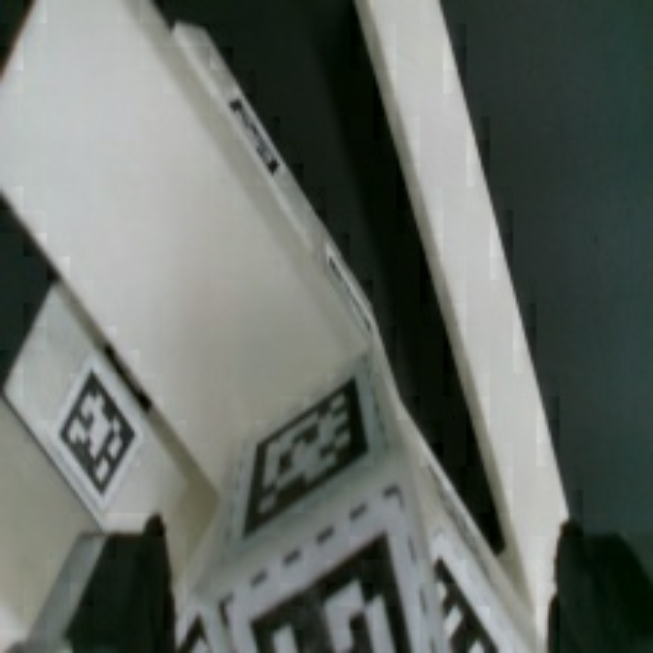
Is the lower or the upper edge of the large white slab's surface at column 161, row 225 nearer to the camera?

Upper

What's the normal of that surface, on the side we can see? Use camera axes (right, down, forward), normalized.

x=0.03, y=0.27, z=-0.96

